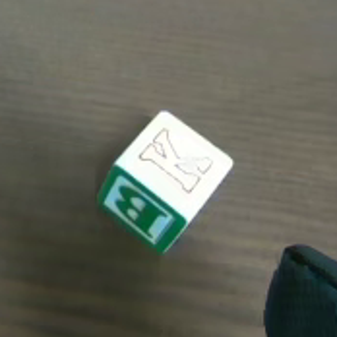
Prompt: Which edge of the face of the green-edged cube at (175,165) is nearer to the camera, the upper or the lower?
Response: lower

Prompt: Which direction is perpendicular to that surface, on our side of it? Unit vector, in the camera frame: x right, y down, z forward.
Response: [0.31, -0.46, -0.83]

